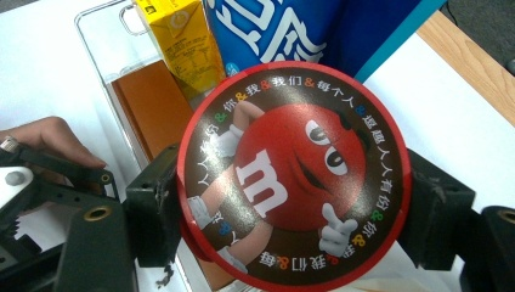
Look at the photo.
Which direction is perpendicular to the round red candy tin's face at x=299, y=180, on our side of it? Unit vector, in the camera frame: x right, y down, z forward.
[-0.01, -0.18, -0.98]
